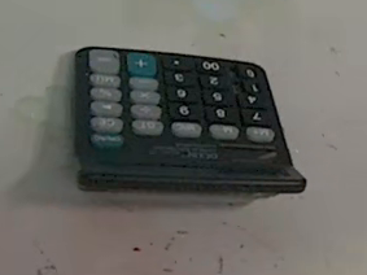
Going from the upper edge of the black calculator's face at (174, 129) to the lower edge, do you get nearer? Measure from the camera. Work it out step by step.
Normal (right, down, forward): [0.16, -0.79, -0.60]
Result: yes
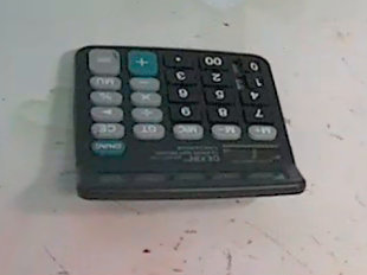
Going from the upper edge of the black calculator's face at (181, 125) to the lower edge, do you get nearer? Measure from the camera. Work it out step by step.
Normal (right, down, forward): [0.07, -0.75, -0.66]
Result: yes
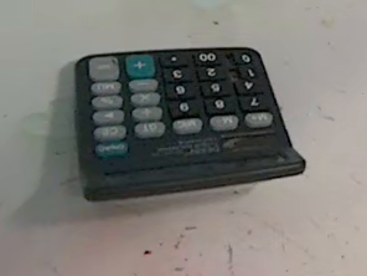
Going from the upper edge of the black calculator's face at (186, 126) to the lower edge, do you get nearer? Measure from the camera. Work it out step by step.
Normal (right, down, forward): [0.07, -0.78, -0.62]
Result: yes
